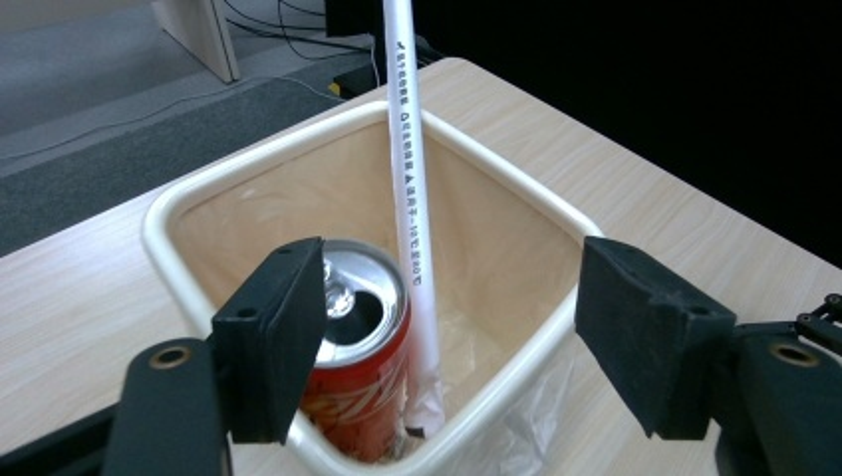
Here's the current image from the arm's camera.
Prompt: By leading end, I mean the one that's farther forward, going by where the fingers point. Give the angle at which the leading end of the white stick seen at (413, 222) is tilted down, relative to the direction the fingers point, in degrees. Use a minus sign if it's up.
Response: -56

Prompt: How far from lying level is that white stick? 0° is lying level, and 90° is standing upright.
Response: 22°

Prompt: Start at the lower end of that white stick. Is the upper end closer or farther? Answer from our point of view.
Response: farther

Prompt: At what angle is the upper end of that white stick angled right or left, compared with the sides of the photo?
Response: left by 5°

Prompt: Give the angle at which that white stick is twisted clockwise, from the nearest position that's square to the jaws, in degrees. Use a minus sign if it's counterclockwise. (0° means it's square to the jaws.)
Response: -6

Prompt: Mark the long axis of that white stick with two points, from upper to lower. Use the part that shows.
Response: (395, 0) and (431, 437)

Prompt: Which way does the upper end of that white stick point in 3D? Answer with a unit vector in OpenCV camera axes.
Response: x=-0.08, y=-0.96, z=0.28

